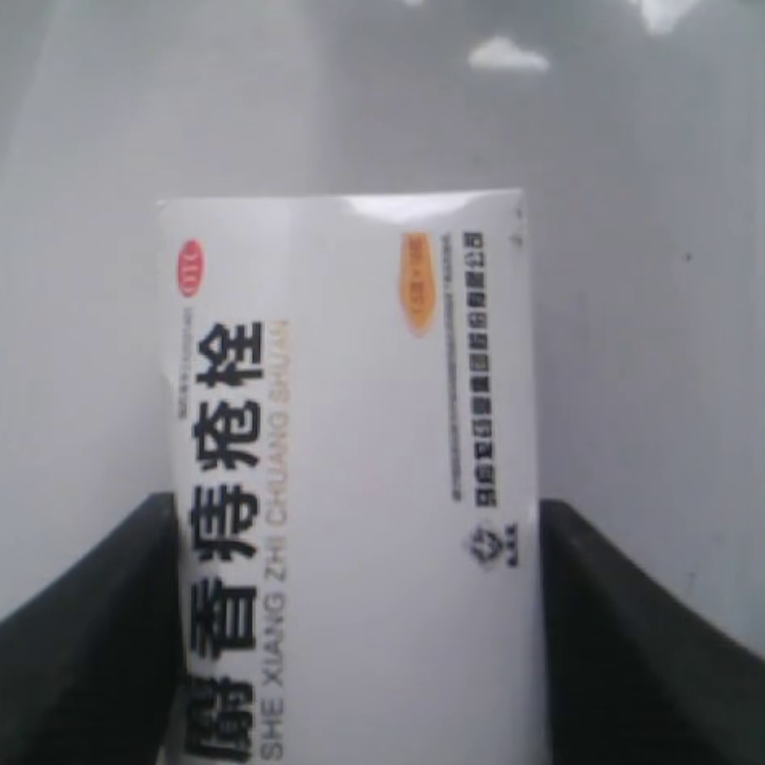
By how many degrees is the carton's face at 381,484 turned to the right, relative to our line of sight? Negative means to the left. 1
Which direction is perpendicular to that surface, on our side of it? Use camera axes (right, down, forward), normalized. (0.01, -0.13, -0.99)
